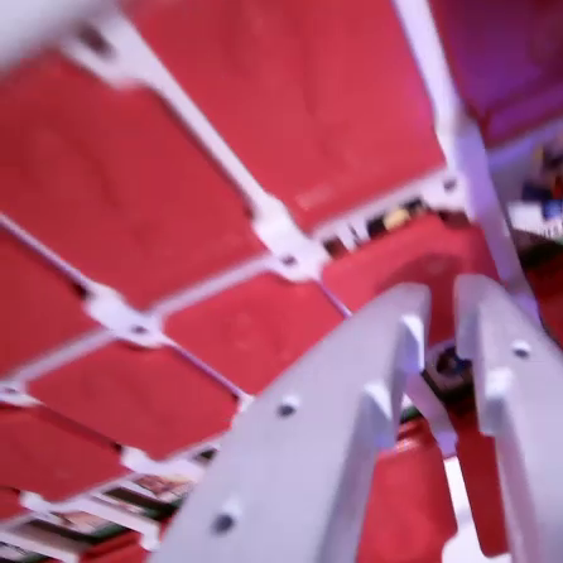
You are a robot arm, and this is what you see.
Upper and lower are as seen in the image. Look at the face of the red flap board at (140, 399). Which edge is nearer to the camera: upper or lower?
upper
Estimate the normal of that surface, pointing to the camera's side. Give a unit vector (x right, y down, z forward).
x=-0.02, y=0.67, z=-0.74
